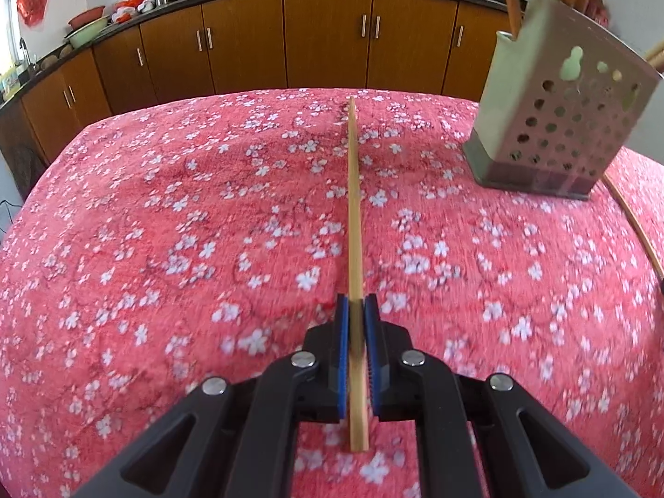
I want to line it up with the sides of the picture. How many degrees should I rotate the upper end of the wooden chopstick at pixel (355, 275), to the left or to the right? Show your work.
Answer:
Ends: upper (351, 96); lower (358, 451)
Result: Turn it 1° to the right
